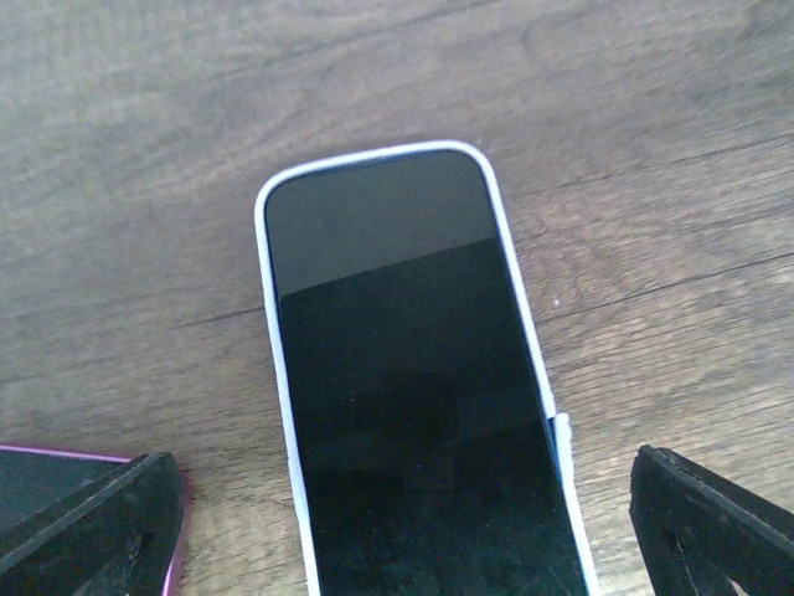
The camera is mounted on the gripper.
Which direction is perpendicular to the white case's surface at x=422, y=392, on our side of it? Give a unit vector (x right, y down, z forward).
(-0.03, -0.21, -0.98)
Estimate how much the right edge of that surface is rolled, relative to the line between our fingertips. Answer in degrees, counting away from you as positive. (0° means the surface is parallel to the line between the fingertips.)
-1
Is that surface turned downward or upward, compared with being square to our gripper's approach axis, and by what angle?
36 degrees upward
